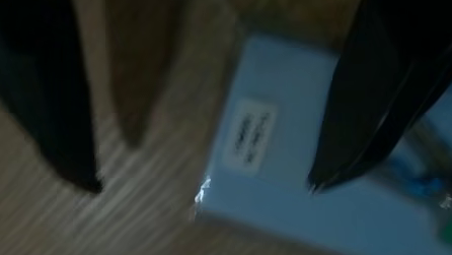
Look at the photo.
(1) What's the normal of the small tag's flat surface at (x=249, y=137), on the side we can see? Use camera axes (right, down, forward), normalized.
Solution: [-0.14, 0.21, -0.97]
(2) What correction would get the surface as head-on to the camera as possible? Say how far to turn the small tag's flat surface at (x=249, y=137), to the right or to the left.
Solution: Turn it 5° right.
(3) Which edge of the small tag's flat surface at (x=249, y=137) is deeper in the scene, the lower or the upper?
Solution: Lower.
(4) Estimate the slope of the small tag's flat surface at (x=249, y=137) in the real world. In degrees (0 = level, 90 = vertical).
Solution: 3°.
